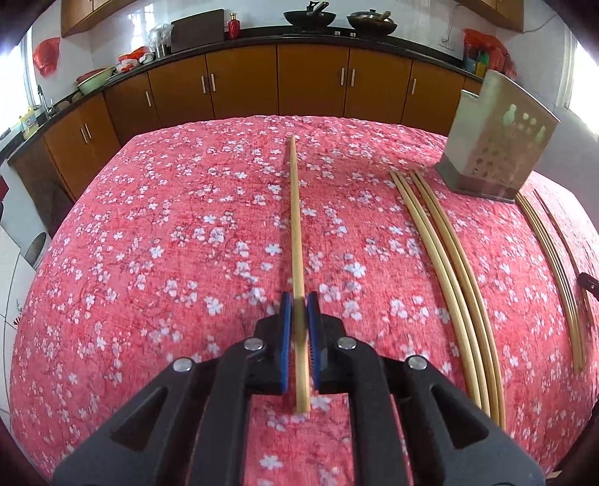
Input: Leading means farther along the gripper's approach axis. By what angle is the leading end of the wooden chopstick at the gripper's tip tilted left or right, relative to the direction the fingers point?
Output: left by 2°
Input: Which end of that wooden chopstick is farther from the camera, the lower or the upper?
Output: upper
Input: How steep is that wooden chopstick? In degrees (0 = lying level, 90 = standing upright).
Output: 1°
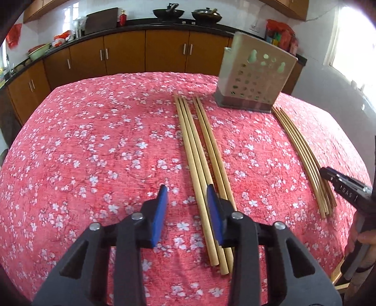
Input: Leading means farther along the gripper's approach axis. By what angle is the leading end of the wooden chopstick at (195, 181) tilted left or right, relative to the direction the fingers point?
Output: left by 12°
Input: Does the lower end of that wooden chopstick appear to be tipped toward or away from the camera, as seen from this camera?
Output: toward
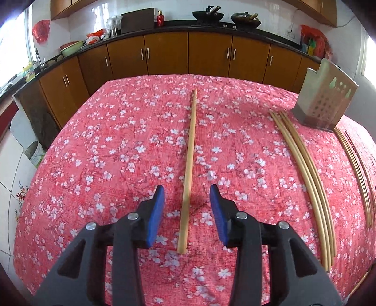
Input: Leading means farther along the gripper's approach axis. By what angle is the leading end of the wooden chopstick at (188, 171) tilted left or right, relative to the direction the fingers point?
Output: right by 6°
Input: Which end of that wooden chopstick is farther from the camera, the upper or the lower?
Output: upper
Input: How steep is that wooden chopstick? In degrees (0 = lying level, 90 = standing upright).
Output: 0°
